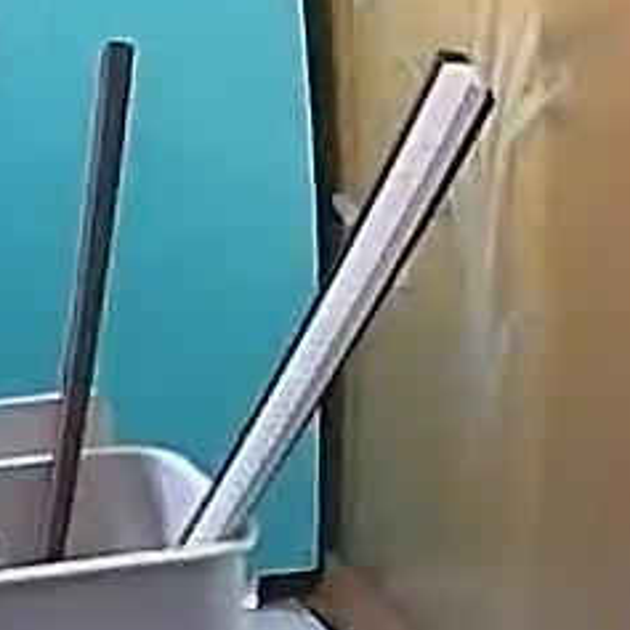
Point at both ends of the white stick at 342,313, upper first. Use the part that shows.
475,67 and 196,554
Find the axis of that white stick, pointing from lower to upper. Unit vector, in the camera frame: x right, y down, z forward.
x=0.49, y=-0.81, z=-0.32
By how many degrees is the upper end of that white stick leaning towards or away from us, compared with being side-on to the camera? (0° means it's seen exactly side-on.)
Towards by 18 degrees
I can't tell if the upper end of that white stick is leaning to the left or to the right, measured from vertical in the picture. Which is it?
Right
